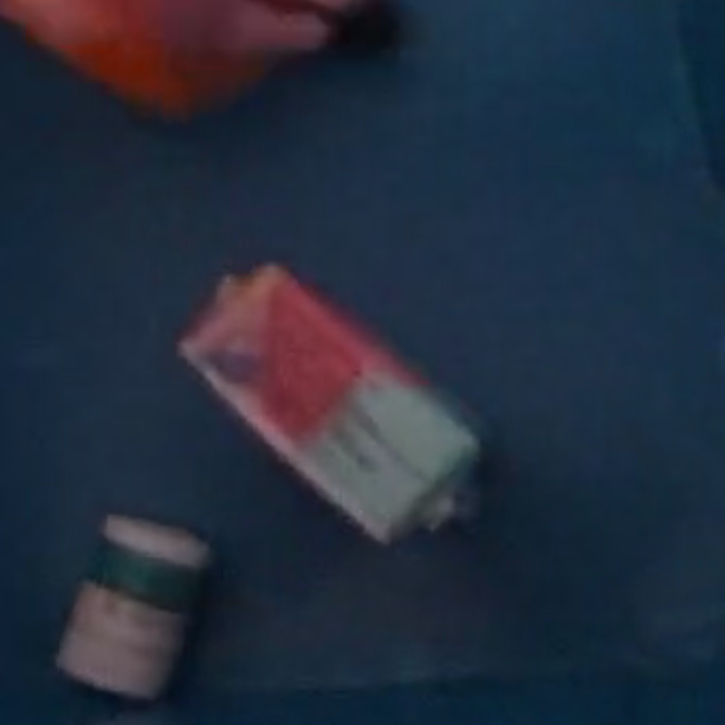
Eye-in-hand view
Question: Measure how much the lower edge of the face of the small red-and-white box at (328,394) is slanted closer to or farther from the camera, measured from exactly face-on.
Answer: 8° closer to the camera.

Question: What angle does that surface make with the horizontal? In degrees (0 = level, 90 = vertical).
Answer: 5°.

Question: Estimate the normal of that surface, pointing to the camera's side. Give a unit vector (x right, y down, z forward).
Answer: x=-0.09, y=-0.17, z=-0.98

